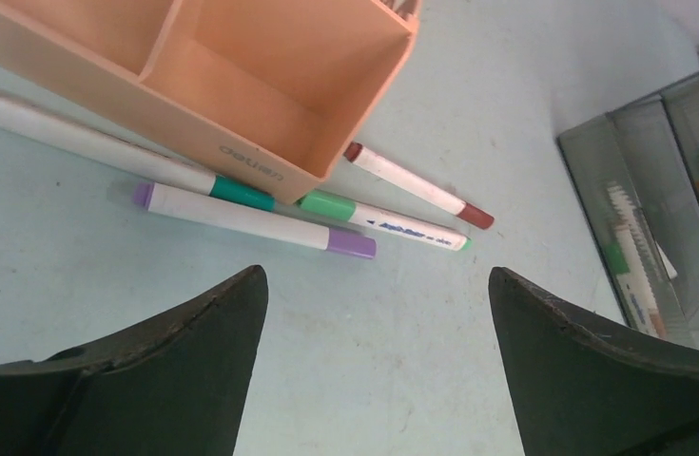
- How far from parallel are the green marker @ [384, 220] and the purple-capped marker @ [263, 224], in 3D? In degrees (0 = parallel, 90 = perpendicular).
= 1 degree
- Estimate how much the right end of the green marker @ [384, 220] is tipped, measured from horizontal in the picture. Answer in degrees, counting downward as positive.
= 16
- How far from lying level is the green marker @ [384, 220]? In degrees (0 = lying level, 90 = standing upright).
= 0 degrees
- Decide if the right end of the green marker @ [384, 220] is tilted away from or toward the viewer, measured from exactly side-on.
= Away
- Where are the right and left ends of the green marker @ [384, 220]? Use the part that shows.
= [470, 245] and [299, 196]
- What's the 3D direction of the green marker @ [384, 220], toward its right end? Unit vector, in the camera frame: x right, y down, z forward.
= [0.86, 0.23, 0.45]
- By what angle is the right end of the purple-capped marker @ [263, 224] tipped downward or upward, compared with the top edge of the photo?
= 13 degrees down
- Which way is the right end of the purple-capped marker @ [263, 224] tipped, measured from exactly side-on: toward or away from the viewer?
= Away
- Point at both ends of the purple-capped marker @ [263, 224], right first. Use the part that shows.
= [376, 250] and [133, 193]
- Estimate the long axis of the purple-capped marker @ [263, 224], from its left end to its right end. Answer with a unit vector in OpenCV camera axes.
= [0.85, 0.22, 0.47]
